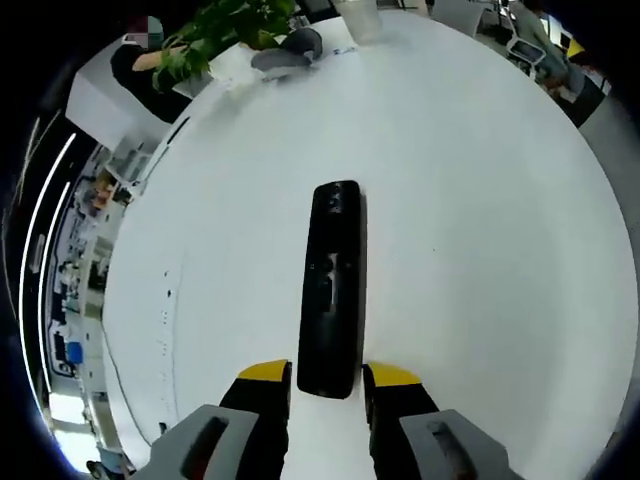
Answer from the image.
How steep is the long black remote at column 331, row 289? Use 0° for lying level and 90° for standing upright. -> 1 degree
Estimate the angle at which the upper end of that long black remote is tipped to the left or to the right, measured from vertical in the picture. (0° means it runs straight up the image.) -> right by 4 degrees
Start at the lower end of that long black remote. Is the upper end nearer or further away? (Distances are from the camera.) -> further away
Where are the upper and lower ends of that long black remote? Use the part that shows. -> column 338, row 179 and column 323, row 397
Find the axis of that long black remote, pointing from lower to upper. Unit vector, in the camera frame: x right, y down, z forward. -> (0.08, -0.92, 0.38)
